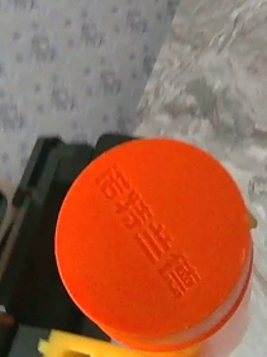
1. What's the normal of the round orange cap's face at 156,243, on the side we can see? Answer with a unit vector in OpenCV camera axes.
[-0.12, -0.28, -0.95]
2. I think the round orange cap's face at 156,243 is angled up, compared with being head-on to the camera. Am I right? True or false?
true
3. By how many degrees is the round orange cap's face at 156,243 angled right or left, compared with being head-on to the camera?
5° left
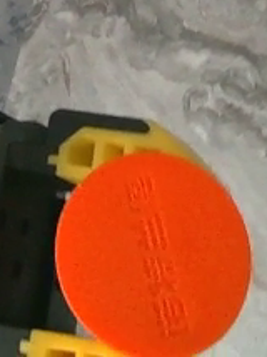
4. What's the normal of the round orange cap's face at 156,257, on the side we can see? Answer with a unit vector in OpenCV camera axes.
[0.05, -0.10, -0.99]
